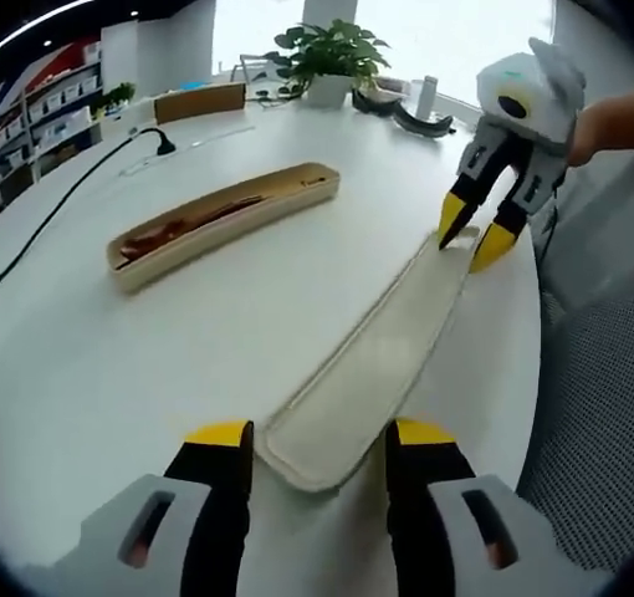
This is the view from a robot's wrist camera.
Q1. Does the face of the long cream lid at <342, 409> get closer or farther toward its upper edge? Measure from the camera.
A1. farther

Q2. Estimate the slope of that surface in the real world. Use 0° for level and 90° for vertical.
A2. 5 deg

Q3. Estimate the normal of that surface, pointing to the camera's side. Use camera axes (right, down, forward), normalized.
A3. (0.01, -0.68, -0.73)

